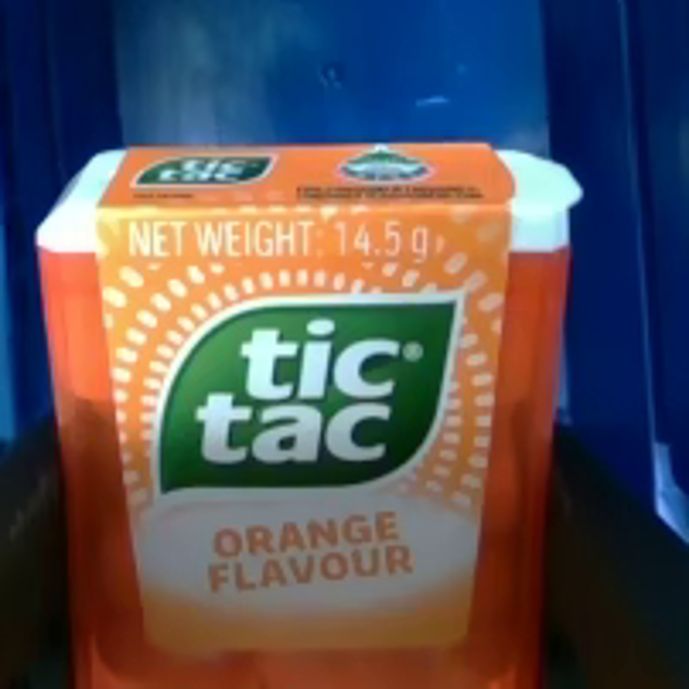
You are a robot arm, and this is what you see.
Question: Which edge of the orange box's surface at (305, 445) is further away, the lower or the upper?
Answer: the lower edge

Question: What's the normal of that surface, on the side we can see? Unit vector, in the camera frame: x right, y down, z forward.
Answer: (0.02, 0.43, -0.90)

